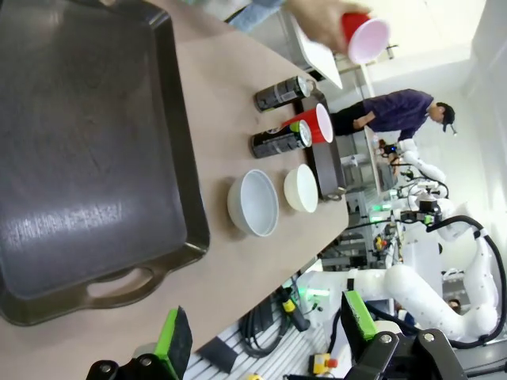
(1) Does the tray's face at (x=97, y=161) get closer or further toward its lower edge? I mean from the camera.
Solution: Closer
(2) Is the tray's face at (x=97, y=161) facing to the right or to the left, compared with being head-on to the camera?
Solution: To the right
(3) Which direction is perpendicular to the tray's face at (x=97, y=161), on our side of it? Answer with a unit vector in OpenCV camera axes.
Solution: [0.84, -0.17, -0.52]
